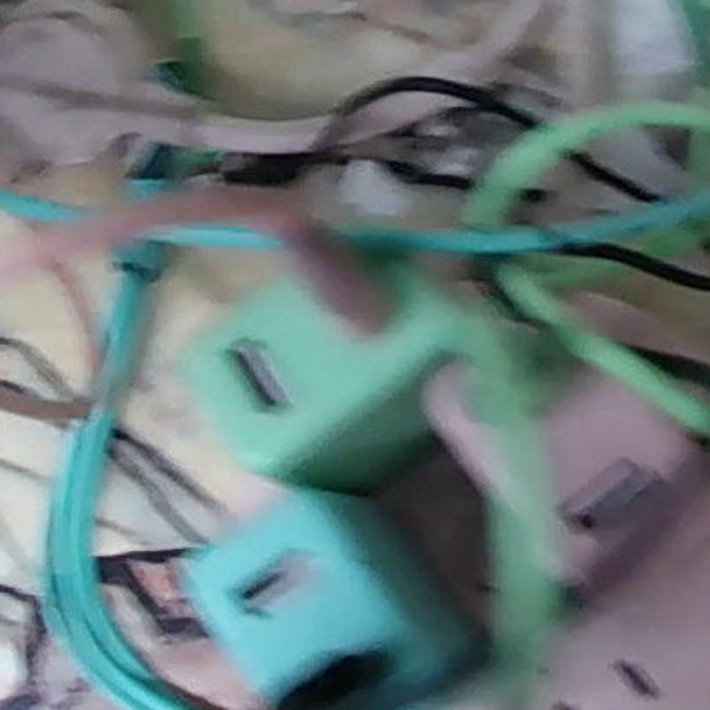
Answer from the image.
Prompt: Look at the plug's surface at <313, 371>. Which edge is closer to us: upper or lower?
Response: lower

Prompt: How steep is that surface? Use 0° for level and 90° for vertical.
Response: 1°

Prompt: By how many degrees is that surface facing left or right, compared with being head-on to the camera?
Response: left by 20°

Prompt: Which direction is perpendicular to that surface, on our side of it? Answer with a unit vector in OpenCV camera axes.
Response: x=-0.30, y=-0.19, z=-0.93

